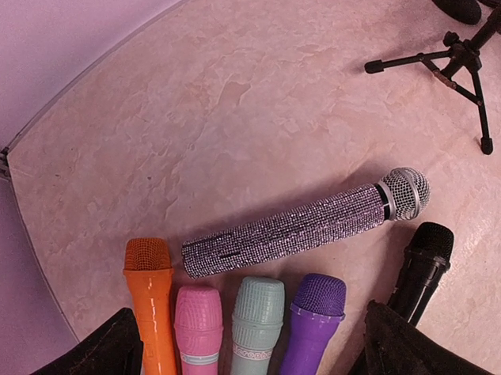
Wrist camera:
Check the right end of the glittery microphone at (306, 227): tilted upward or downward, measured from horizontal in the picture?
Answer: up
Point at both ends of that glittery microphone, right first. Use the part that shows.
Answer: (428, 184) and (183, 261)
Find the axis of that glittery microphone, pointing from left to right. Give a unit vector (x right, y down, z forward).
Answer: x=0.95, y=-0.29, z=-0.07
